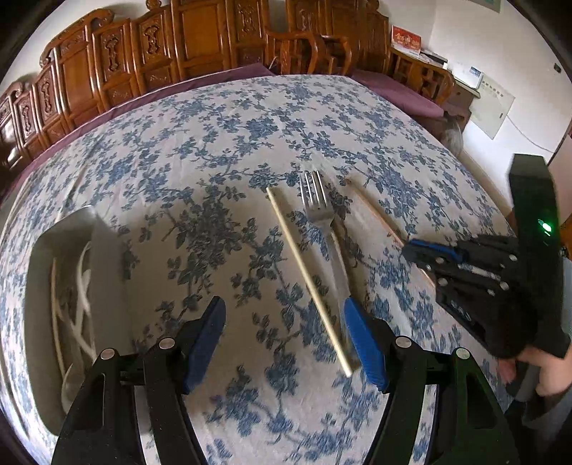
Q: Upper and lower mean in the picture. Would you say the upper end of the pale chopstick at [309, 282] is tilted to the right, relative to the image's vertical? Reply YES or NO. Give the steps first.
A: Ends: upper [266, 187]; lower [350, 376]
Result: NO
